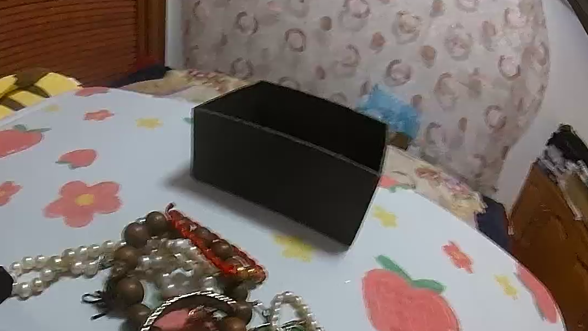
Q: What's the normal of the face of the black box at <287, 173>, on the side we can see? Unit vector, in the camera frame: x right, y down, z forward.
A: [-0.31, 0.37, -0.88]
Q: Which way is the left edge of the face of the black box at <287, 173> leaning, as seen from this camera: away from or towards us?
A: away
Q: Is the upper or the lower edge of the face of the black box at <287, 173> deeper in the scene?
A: lower
